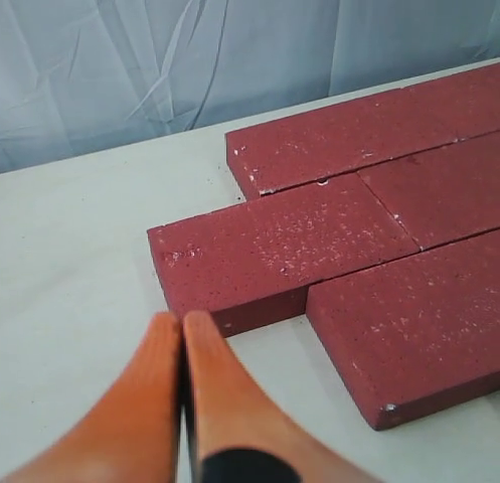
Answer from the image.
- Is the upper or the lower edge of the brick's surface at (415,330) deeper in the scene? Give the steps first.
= Normal (right, down, forward): x=-0.01, y=-0.65, z=-0.76
Result: the upper edge
